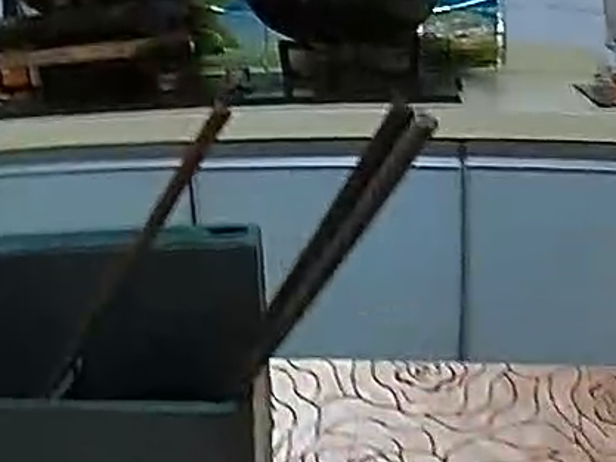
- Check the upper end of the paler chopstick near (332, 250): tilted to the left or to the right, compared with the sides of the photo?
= To the right
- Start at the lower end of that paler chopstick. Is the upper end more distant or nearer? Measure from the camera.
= Nearer
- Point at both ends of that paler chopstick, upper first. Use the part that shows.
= (429, 116) and (231, 383)
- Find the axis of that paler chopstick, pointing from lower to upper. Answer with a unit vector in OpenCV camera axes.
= (0.52, -0.72, -0.45)
